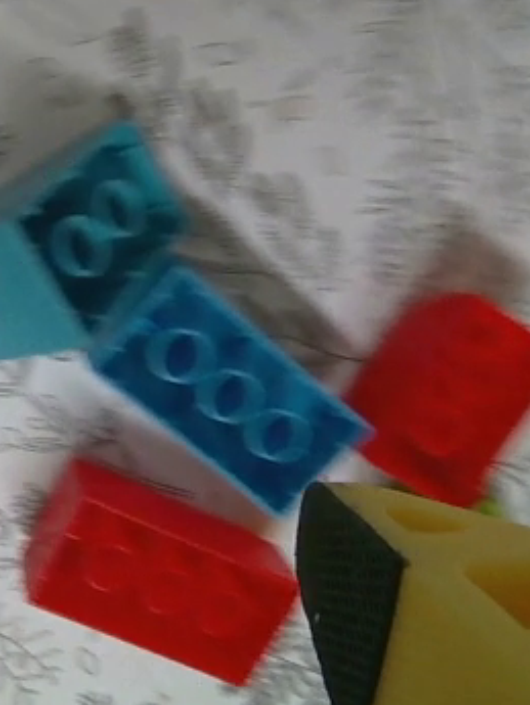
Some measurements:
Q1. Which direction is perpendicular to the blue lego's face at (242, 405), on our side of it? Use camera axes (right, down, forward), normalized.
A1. [0.35, 0.31, -0.88]

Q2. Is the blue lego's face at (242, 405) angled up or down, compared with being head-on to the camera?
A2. down

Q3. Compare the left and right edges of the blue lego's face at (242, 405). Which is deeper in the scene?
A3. the right edge

